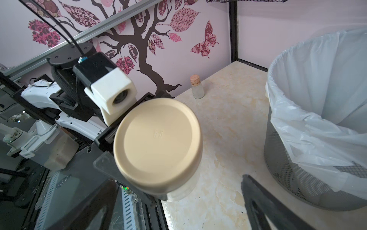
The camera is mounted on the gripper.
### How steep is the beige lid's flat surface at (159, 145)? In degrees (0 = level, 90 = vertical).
17°

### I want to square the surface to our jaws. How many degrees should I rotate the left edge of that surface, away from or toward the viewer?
Turn it 5° toward the viewer

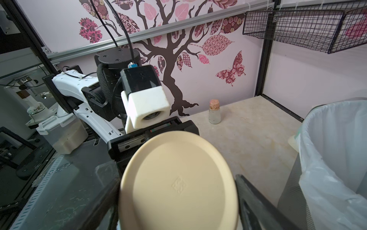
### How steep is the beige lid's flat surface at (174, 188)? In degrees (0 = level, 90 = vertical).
23°

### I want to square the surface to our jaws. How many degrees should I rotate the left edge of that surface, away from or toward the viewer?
Turn it 2° away from the viewer

